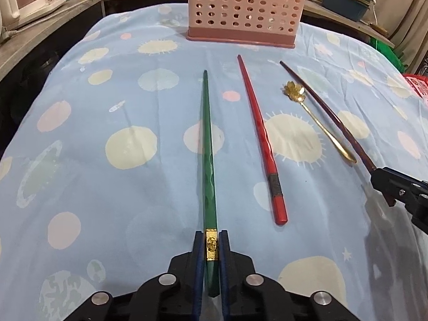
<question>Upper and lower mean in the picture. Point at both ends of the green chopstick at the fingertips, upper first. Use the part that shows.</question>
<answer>204,70 and 213,297</answer>
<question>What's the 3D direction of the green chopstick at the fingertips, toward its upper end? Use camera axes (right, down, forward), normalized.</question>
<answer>x=-0.04, y=-0.74, z=0.67</answer>
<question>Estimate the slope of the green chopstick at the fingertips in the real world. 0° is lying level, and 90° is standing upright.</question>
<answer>5°</answer>
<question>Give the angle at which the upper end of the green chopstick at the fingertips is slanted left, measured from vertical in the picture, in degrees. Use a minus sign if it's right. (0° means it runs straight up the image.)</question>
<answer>2</answer>
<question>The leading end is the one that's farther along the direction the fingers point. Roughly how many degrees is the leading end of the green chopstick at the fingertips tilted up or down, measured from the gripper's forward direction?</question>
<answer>38° up</answer>
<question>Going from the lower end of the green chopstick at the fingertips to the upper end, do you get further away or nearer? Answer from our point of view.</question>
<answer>further away</answer>
